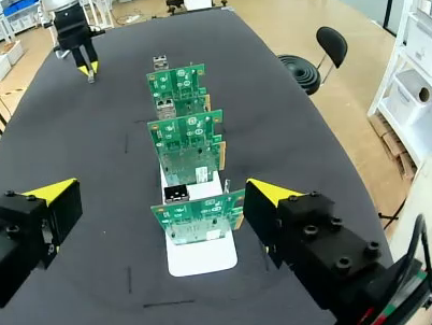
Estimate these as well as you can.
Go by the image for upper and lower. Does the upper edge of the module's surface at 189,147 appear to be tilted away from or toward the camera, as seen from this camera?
Toward
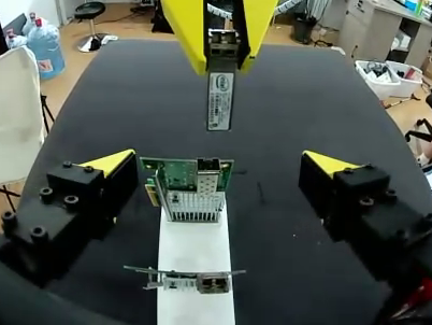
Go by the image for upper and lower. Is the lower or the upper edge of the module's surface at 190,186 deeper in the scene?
Lower
